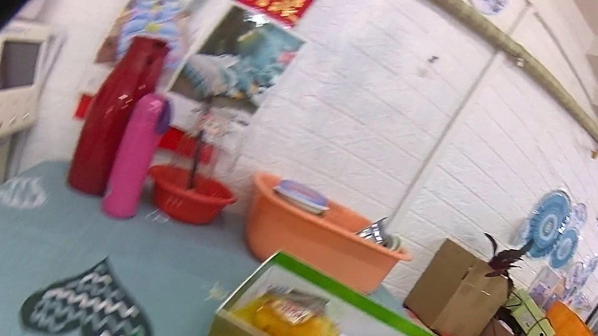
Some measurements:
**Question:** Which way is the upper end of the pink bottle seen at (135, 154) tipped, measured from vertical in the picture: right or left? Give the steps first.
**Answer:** Ends: upper (160, 92); lower (117, 218)
Result: right

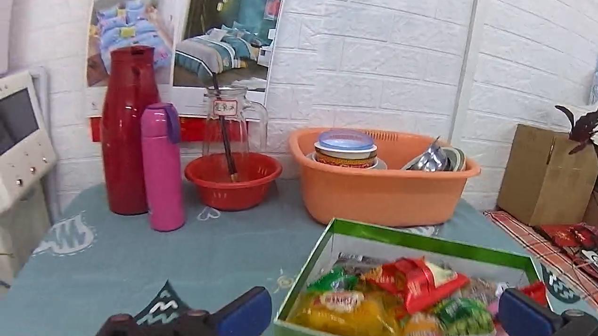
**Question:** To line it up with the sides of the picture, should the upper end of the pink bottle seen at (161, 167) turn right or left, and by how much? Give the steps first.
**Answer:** Ends: upper (159, 103); lower (168, 231)
Result: turn it right by 4 degrees

